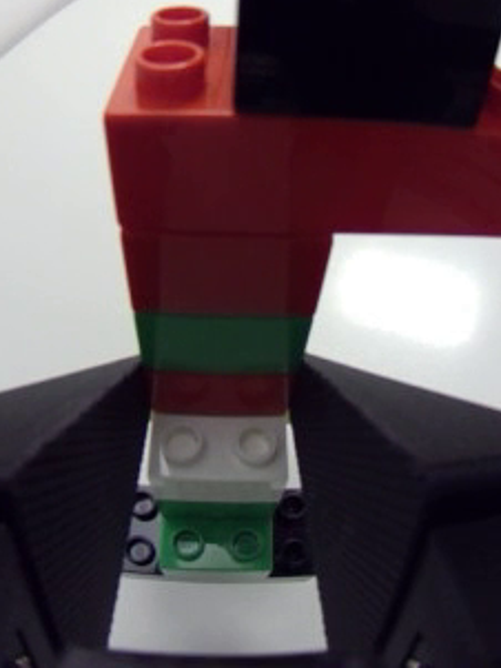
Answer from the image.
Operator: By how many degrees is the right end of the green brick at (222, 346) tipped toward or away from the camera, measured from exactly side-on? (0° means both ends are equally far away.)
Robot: Away by 2°.
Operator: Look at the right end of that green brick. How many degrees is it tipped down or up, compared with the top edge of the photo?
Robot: Down by 2°.
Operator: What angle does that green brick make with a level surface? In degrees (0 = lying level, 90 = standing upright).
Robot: 14°.
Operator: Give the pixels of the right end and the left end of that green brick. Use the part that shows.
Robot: (310, 348) and (134, 341)
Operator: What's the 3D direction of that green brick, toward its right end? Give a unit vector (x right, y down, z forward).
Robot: (1.00, 0.03, 0.09)
